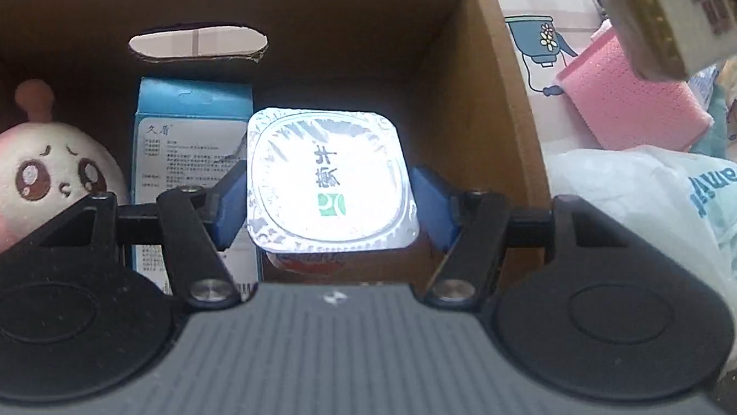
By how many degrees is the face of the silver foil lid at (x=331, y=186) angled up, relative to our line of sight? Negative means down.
22
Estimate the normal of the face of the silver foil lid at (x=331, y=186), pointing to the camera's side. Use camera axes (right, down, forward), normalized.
[0.20, -0.32, -0.93]
